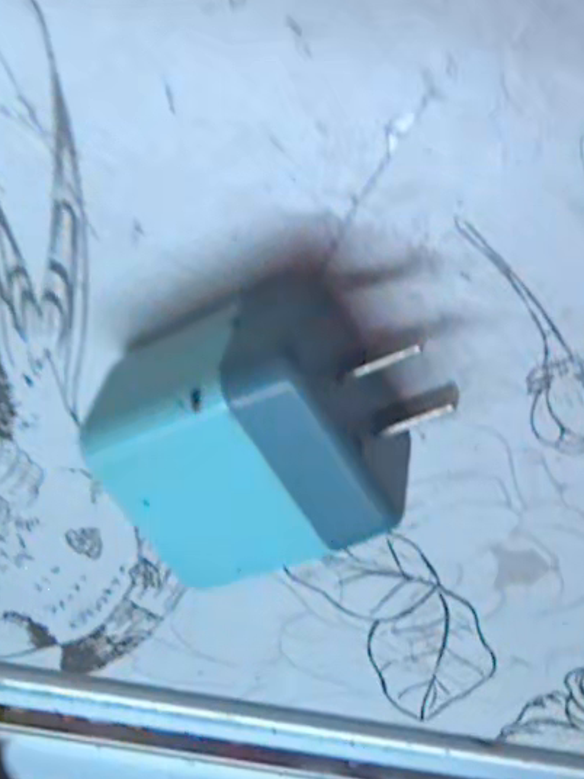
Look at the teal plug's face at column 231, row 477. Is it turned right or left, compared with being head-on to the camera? Left.
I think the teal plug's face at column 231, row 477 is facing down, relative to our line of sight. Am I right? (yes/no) Yes.
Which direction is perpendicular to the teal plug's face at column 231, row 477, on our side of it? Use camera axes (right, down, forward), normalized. (-0.19, 0.62, -0.77)
